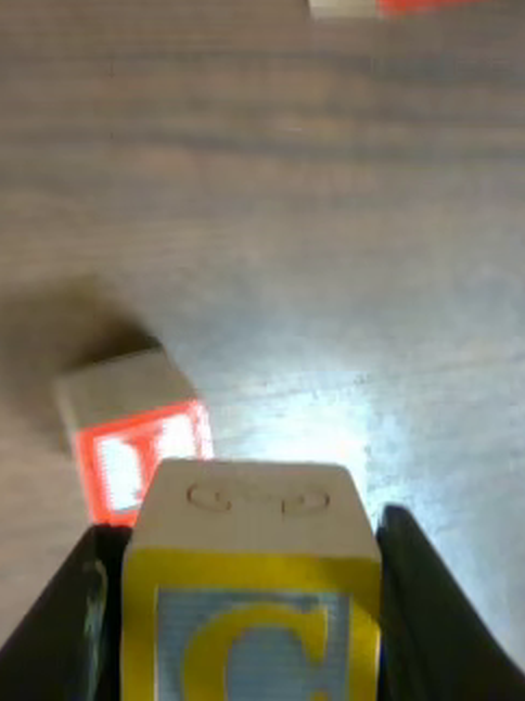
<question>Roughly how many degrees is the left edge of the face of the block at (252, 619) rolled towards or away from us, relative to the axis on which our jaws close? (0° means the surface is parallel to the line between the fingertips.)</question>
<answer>0°.</answer>
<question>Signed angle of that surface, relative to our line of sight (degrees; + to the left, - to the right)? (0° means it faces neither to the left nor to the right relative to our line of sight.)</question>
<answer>-1</answer>
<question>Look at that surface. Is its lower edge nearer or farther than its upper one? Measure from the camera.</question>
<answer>Farther.</answer>
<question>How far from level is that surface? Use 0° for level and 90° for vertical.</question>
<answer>24°.</answer>
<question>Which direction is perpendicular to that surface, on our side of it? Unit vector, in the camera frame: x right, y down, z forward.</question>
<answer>[0.03, 0.24, -0.97]</answer>
